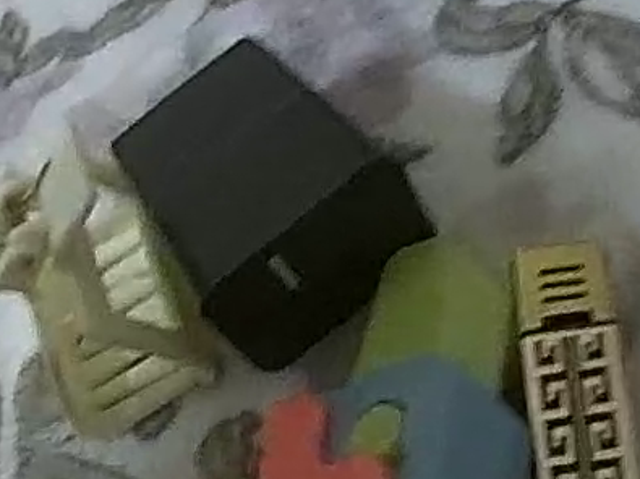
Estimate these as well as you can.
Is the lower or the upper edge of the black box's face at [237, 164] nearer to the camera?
Lower.

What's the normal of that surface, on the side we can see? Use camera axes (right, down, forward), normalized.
x=-0.39, y=-0.53, z=-0.76

